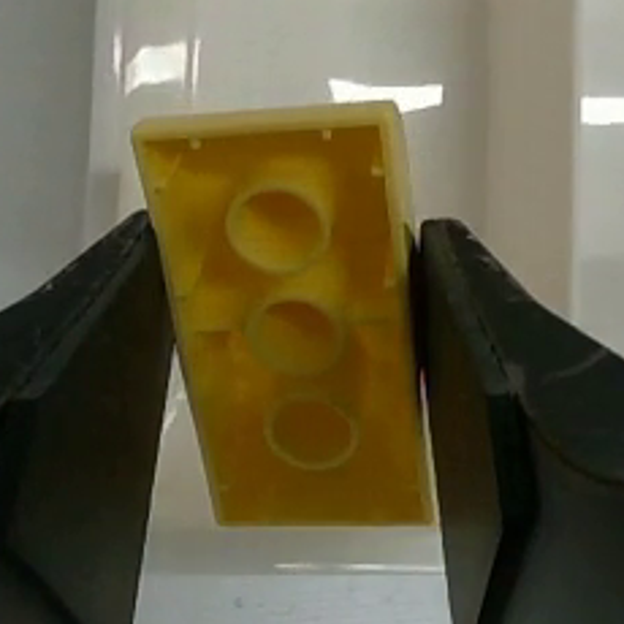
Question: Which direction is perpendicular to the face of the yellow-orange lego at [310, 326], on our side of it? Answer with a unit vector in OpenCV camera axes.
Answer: x=-0.11, y=0.46, z=-0.88

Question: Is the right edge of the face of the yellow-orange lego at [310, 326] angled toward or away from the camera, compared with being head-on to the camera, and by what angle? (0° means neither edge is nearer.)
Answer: toward the camera by 7 deg

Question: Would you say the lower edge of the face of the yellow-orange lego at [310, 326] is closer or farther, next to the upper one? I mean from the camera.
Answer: farther

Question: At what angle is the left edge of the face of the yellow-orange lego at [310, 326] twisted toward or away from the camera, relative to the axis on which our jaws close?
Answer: away from the camera by 4 deg

